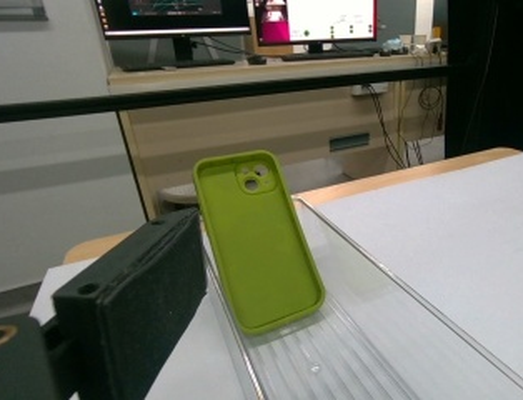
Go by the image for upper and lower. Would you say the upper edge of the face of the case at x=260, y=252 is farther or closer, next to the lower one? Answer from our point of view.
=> Farther.
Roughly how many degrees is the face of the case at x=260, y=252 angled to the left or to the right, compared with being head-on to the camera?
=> Right by 6 degrees.
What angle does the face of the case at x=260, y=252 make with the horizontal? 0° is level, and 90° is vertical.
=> 43 degrees.
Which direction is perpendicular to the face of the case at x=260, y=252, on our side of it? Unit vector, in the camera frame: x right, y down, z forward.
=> x=0.11, y=-0.43, z=-0.90
